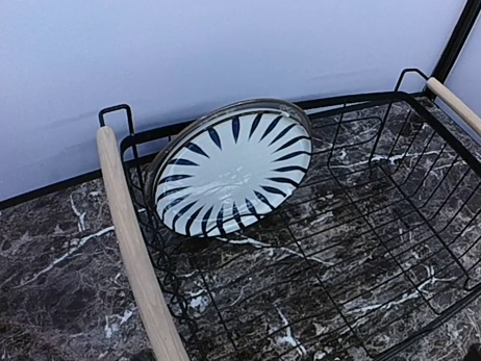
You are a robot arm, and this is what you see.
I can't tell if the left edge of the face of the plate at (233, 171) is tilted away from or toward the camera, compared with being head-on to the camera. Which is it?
Toward

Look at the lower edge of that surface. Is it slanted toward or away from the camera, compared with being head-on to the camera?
Away

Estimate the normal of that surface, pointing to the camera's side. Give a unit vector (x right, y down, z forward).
[0.40, 0.70, -0.59]

